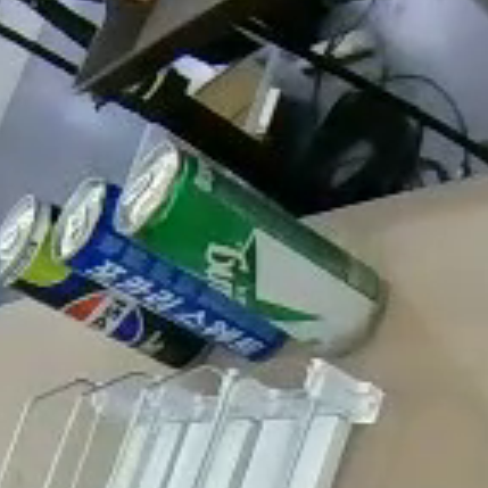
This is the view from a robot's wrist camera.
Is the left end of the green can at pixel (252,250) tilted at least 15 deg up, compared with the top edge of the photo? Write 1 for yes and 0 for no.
1
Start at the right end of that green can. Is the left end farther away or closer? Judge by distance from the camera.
closer
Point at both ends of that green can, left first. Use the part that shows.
(131,174) and (371,330)
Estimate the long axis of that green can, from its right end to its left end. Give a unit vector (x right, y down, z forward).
(-0.77, -0.51, -0.39)
